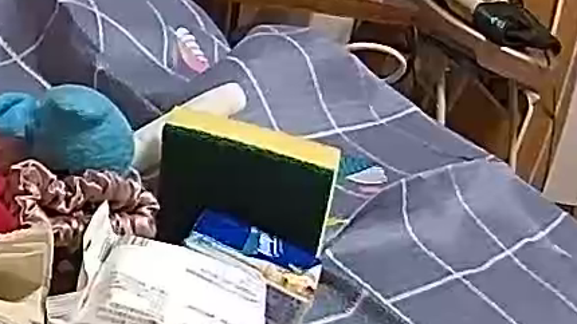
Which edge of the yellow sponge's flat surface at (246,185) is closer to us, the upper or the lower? upper
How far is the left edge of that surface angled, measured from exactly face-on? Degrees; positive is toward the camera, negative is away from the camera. -9
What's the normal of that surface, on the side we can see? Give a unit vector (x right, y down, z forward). x=-0.11, y=0.23, z=-0.97
